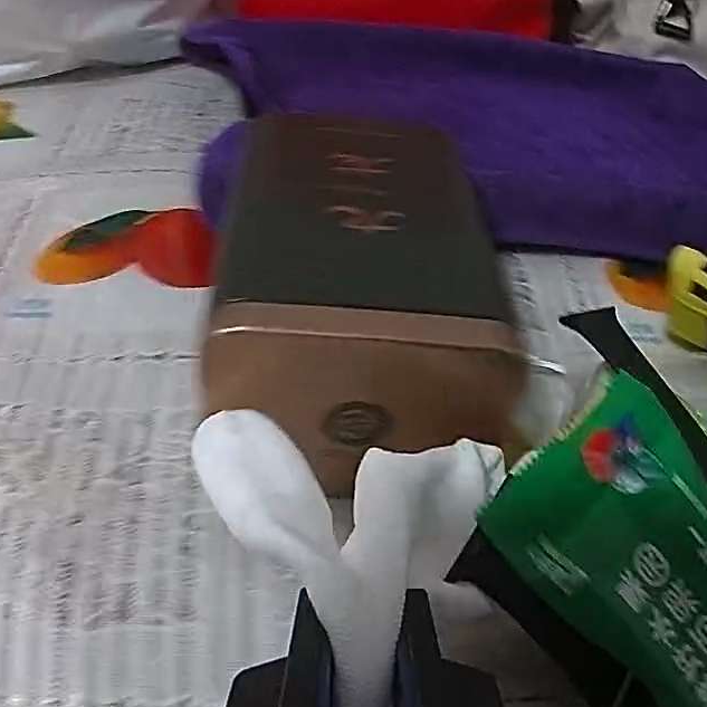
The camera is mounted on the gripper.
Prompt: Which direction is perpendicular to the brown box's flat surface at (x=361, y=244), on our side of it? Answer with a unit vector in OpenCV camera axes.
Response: [0.10, -0.70, -0.70]

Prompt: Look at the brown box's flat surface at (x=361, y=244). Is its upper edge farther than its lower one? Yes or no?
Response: yes

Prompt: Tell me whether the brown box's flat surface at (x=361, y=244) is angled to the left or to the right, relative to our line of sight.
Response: right

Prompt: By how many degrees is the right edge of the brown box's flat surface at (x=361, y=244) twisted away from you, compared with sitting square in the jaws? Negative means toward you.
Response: 5

